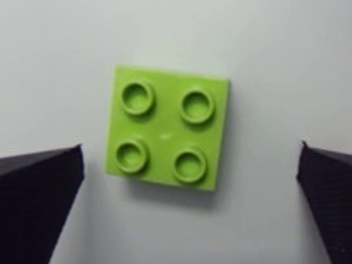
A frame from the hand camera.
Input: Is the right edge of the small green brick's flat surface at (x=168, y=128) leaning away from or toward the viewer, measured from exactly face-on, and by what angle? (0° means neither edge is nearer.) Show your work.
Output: Normal (right, down, forward): (-0.11, 0.12, -0.99)
Result: 7 deg toward
